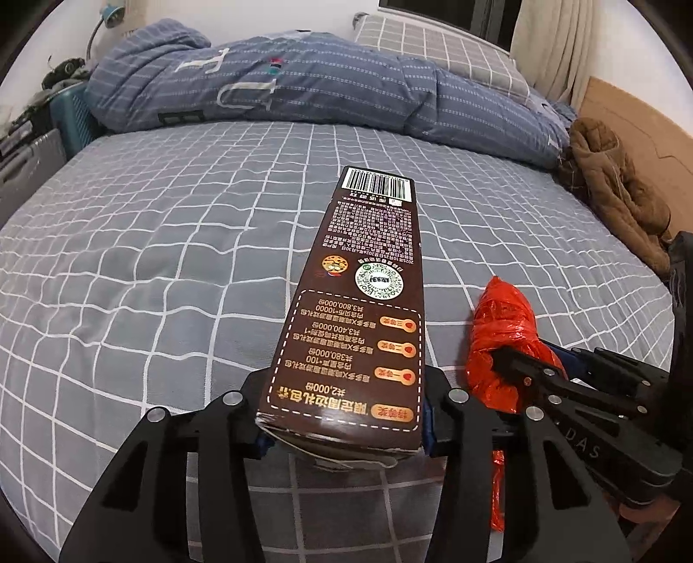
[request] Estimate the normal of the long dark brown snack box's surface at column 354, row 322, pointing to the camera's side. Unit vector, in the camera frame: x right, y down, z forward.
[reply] (0.06, -0.64, -0.77)
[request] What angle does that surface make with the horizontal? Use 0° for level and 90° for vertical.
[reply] 6 degrees
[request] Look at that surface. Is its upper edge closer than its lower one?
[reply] nope
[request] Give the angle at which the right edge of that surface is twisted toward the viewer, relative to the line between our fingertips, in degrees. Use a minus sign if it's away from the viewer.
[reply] -2
